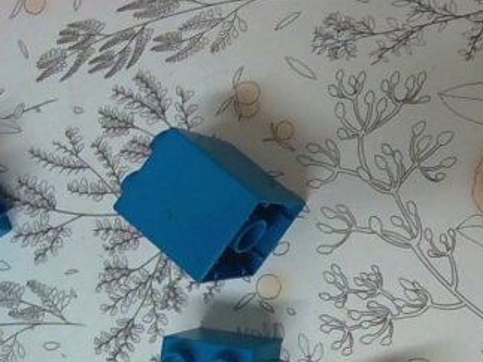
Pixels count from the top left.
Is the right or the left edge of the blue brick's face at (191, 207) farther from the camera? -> Left
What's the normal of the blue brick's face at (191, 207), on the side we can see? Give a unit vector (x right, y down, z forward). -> x=-0.51, y=-0.07, z=-0.86
